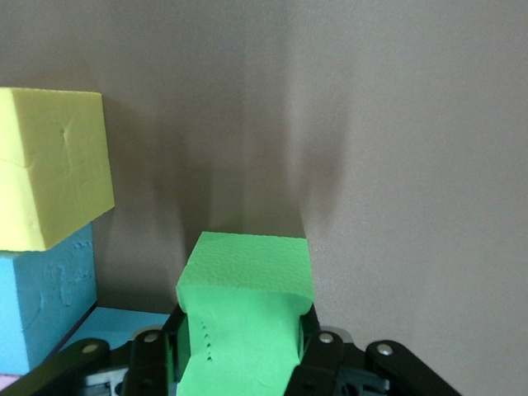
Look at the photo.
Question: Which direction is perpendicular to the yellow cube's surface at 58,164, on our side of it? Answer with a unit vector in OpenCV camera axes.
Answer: [1.00, 0.03, -0.04]

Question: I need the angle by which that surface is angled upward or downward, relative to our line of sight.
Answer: 0°

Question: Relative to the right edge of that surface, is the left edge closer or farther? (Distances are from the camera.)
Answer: closer

